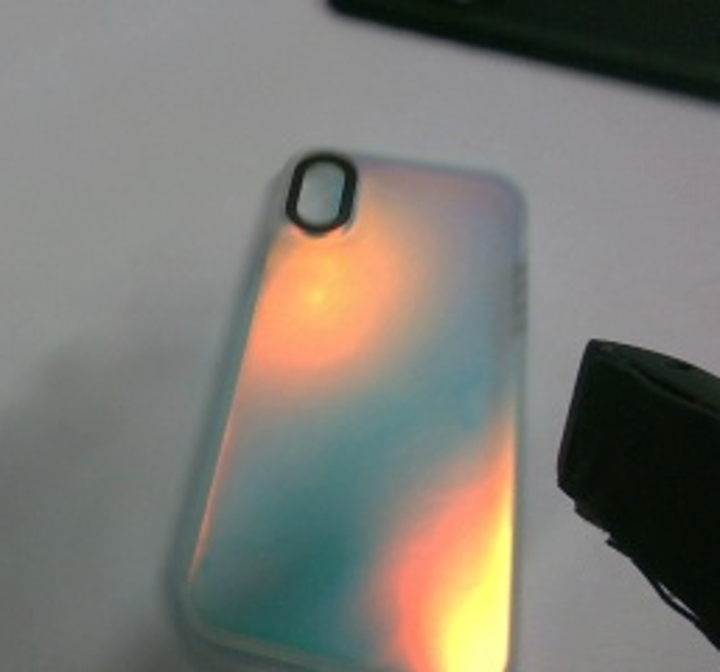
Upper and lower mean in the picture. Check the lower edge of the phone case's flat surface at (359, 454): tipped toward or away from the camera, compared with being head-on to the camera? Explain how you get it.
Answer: Normal (right, down, forward): (0.18, -0.45, -0.88)
Result: toward
